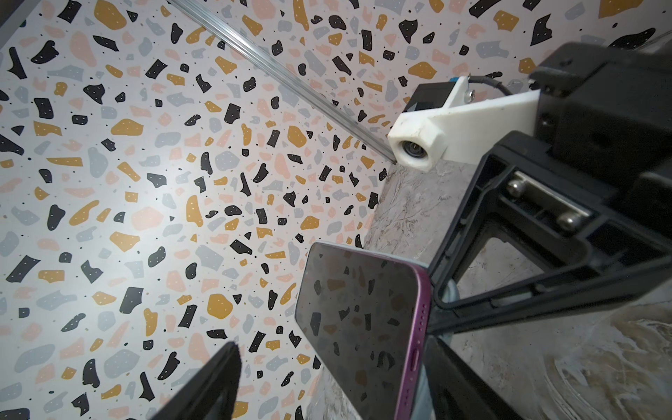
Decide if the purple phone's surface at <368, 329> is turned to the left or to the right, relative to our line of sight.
To the left.

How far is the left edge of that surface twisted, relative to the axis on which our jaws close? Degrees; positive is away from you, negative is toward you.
60

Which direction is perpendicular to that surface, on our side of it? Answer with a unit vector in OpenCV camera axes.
[-0.86, -0.27, -0.44]

